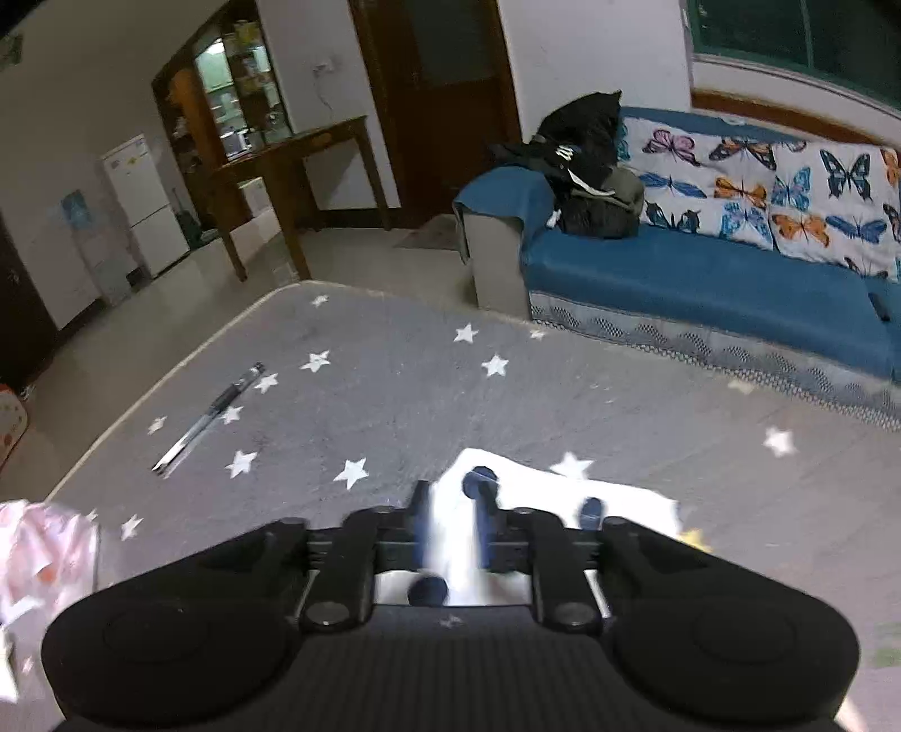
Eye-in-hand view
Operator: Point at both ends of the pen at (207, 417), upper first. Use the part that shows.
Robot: (263, 364) and (155, 473)
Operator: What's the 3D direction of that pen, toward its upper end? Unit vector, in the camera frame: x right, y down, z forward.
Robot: [0.52, -0.62, 0.58]
